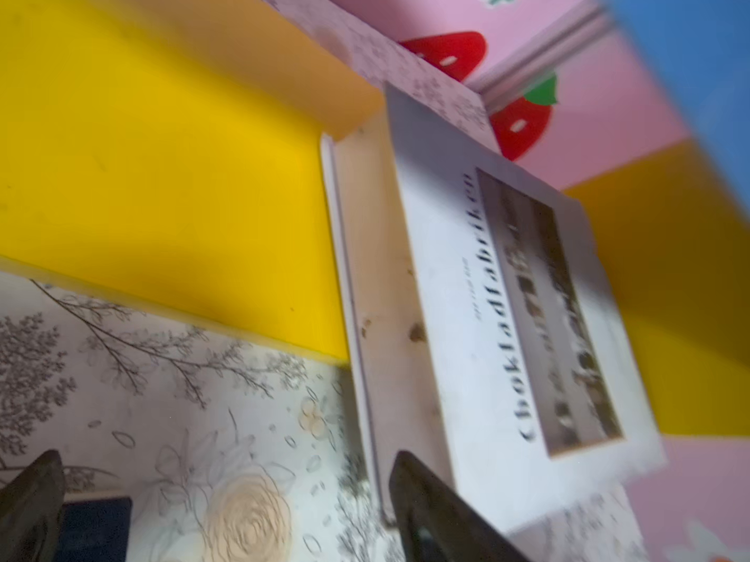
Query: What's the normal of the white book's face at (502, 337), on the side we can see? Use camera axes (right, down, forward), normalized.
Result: x=0.76, y=-0.27, z=-0.60
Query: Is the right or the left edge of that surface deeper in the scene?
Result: right
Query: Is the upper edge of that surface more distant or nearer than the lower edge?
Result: more distant
